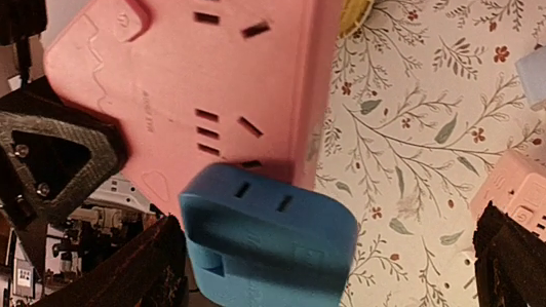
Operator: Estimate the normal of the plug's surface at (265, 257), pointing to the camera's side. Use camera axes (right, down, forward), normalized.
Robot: x=-0.36, y=0.52, z=-0.77
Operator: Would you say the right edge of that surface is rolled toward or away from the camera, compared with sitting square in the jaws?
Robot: toward
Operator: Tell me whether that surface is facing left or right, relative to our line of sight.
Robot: left
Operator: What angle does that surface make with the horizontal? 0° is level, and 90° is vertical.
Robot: 50°
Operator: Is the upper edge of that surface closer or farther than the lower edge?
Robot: closer
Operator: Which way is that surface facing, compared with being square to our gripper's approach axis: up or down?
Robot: up
